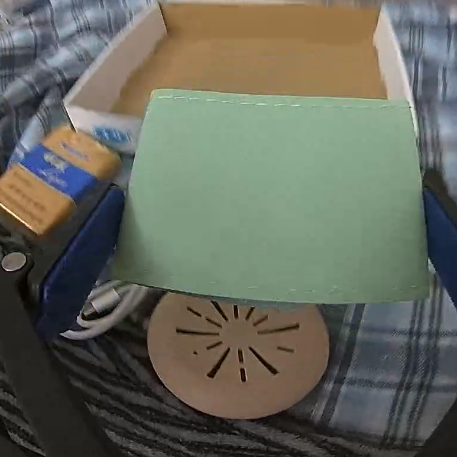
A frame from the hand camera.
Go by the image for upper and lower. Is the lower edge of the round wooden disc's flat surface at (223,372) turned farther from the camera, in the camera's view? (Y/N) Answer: N
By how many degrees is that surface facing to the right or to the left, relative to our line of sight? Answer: 0 degrees
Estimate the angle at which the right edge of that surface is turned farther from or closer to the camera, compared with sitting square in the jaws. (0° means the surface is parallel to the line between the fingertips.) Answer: farther by 5 degrees
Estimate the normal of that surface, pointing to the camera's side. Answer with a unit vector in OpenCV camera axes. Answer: [0.03, -0.69, -0.72]
